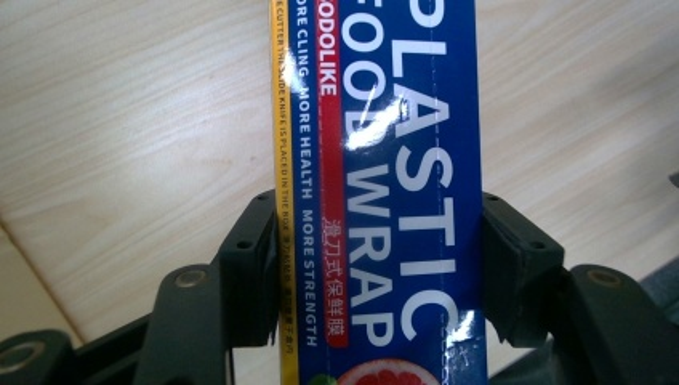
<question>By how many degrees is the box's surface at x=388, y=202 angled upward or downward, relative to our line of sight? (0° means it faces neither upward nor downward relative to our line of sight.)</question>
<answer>2° up</answer>
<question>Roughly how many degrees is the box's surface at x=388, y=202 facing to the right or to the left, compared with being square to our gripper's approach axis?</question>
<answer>5° right</answer>
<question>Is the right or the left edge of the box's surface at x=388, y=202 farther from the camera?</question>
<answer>right</answer>
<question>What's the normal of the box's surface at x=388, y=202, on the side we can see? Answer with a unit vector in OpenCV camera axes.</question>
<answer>x=0.08, y=-0.06, z=-0.99</answer>
